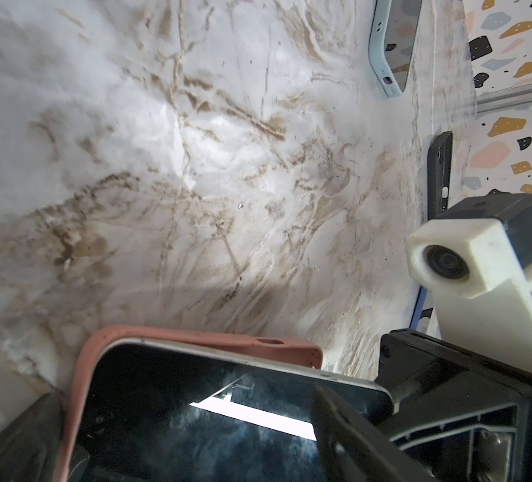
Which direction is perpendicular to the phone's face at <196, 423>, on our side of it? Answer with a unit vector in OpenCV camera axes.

x=0.58, y=0.07, z=-0.81

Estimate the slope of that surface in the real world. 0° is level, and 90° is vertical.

20°

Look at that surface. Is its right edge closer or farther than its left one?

Farther

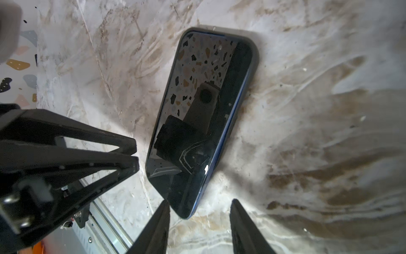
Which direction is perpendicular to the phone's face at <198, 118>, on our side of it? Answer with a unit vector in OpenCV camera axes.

x=-0.52, y=0.04, z=-0.85

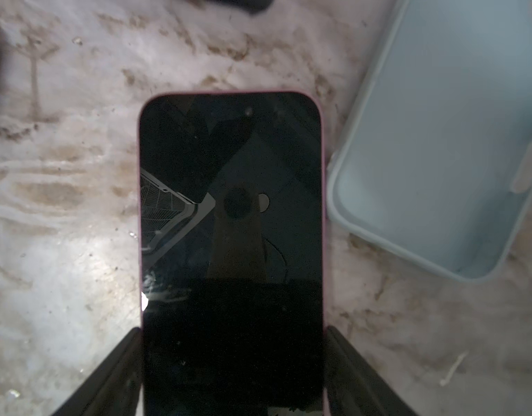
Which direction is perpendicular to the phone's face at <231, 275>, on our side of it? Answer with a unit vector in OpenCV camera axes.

x=0.15, y=0.02, z=-0.99

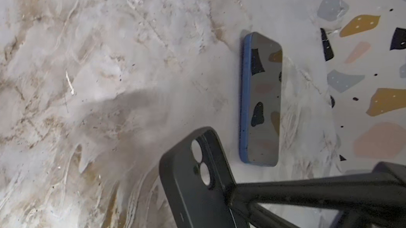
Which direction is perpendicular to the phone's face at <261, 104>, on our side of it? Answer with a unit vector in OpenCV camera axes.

x=0.83, y=-0.12, z=-0.55

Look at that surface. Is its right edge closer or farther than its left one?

Farther

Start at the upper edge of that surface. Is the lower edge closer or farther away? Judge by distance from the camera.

Closer

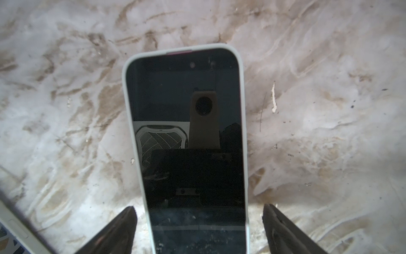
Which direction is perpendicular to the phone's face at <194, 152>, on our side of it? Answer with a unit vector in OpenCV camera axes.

x=0.00, y=0.09, z=-1.00

